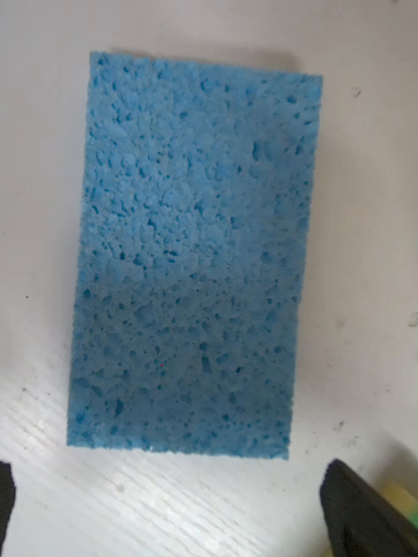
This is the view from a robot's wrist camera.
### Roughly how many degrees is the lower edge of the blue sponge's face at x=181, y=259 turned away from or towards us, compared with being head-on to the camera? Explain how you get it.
Normal (right, down, forward): x=0.16, y=0.01, z=-0.99
Result: towards by 3 degrees

